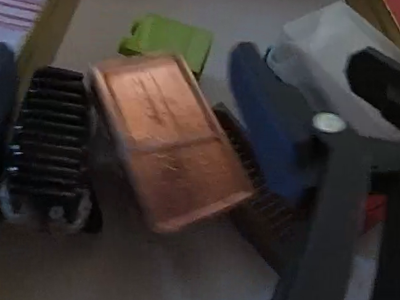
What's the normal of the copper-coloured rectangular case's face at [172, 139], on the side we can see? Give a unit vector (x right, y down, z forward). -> [0.30, -0.30, -0.91]
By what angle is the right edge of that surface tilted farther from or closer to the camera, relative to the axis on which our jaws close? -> Farther from the camera by 6°.
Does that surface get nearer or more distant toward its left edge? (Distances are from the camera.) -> Nearer.
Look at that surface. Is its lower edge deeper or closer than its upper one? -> Closer.
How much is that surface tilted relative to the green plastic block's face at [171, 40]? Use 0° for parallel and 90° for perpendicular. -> 10°.
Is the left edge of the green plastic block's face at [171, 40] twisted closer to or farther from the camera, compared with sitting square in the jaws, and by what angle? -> Closer to the camera by 3°.
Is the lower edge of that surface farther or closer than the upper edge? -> Closer.
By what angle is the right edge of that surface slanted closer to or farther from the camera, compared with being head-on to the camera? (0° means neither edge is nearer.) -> Farther from the camera by 12°.
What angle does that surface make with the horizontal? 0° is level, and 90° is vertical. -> 2°.
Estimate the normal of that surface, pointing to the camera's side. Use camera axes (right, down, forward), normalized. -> [0.22, -0.45, -0.87]
